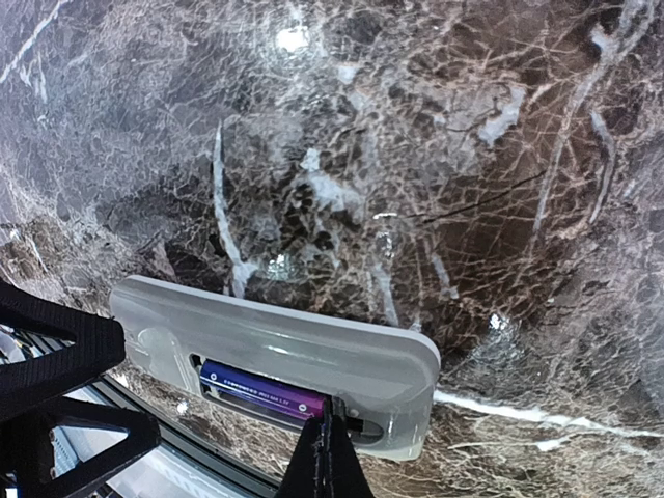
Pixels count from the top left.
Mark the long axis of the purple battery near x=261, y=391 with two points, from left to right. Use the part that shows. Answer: x=201, y=369 and x=323, y=410
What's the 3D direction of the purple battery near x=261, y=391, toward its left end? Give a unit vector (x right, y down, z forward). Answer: (-0.95, -0.16, 0.26)
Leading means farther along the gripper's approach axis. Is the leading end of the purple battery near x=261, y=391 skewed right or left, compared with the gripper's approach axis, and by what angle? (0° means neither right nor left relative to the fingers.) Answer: Left by 71°
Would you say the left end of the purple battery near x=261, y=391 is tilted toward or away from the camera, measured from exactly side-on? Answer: Away
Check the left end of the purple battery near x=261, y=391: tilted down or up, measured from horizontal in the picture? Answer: Up
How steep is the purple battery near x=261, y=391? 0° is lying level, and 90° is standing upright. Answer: 4°
